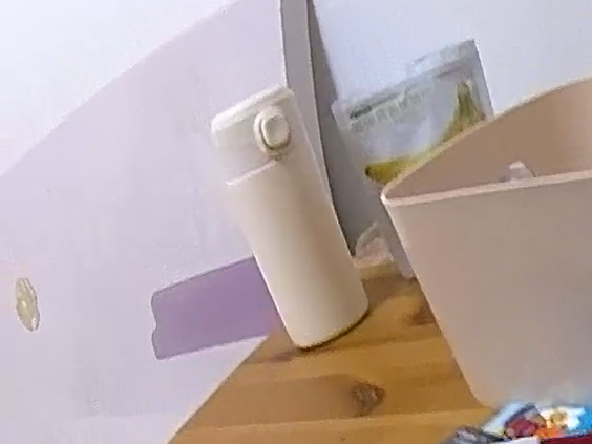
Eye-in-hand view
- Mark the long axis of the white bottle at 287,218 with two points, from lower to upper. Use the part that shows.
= 335,336 and 247,99
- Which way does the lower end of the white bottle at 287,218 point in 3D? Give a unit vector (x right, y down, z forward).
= x=0.40, y=0.89, z=0.23
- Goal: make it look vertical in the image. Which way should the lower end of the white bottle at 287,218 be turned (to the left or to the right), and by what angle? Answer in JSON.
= {"turn": "left", "degrees": 20}
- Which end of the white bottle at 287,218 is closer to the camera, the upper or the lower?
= Upper.
